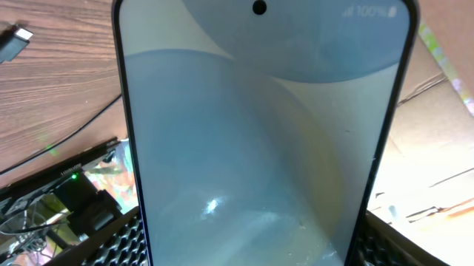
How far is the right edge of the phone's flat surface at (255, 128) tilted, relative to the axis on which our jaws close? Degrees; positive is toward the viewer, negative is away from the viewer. 4
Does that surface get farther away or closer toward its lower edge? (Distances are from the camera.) farther away
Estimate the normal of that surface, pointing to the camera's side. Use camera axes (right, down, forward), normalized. x=-0.07, y=0.36, z=-0.93
